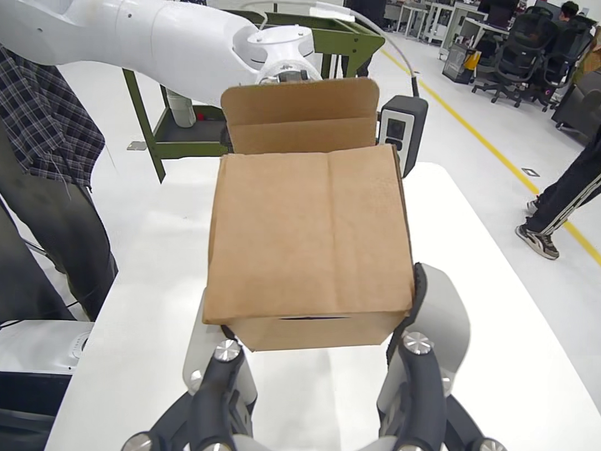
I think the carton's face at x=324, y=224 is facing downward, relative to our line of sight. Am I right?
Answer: no
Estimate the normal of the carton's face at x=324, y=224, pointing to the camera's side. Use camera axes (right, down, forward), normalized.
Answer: [-0.11, -0.46, -0.88]
